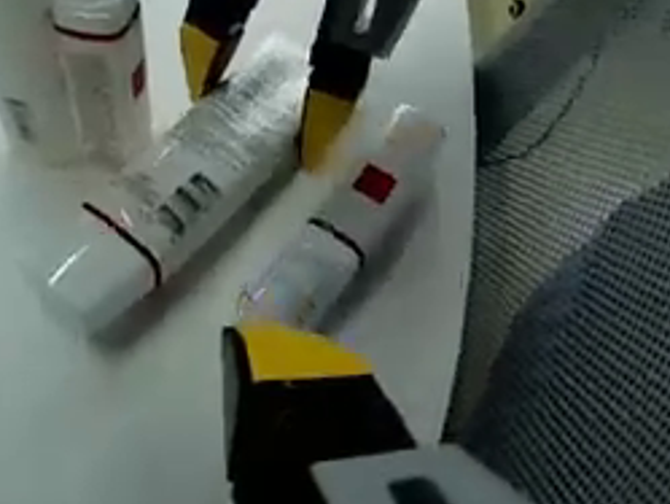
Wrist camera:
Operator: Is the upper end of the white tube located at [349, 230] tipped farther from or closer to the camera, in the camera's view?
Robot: Farther
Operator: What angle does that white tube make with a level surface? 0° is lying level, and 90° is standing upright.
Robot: 5°
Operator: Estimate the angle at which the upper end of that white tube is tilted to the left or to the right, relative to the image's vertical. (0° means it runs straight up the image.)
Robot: Right by 38°
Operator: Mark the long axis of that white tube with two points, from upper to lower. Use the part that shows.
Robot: [430, 118] and [260, 334]
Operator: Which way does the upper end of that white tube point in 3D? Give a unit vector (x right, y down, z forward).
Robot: (0.57, -0.69, 0.45)
